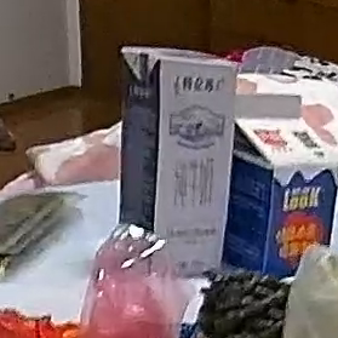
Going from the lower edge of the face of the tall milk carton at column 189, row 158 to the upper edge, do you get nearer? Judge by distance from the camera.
yes
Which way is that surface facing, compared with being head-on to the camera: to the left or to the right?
right
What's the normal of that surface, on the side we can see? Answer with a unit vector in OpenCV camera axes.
(0.58, 0.23, -0.78)
